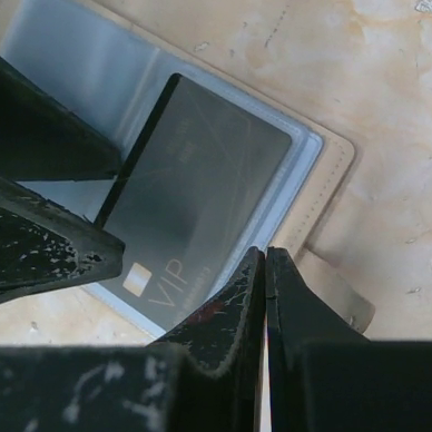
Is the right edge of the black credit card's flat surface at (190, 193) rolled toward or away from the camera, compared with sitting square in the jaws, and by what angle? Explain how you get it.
Normal (right, down, forward): x=-0.32, y=0.01, z=-0.95
Line between the fingertips: x=0.99, y=0.01, z=-0.12
Result: 12° toward
